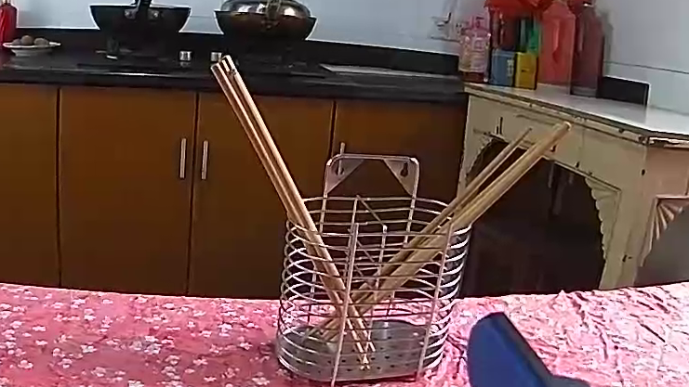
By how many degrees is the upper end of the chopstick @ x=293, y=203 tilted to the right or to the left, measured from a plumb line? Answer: 33 degrees left
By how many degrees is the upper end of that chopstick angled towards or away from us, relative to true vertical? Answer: 4 degrees away
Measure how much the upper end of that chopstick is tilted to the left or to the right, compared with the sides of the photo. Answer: 27 degrees left
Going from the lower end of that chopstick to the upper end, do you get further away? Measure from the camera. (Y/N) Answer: N
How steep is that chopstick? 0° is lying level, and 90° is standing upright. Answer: 57 degrees
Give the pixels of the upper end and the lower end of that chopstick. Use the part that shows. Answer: x=219, y=59 and x=366, y=347
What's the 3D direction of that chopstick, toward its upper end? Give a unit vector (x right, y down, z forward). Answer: x=-0.43, y=-0.88, z=-0.21
